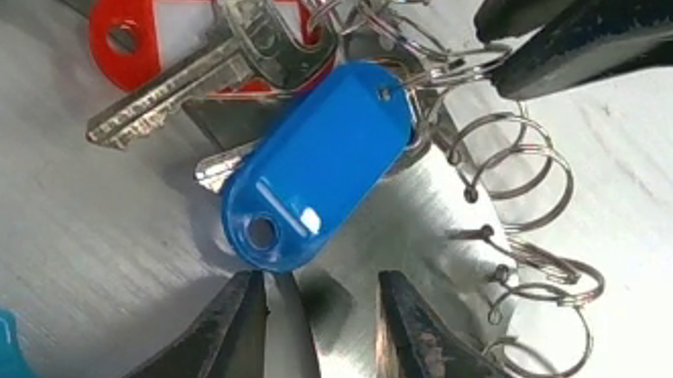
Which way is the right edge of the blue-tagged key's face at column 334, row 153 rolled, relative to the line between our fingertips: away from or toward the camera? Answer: away
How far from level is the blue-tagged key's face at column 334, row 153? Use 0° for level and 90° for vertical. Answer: 1°
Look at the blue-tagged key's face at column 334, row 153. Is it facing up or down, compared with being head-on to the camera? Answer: up
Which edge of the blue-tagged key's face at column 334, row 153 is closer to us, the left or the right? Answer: left
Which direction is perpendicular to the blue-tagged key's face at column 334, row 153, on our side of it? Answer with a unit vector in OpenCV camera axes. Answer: (0.45, -0.14, -0.88)
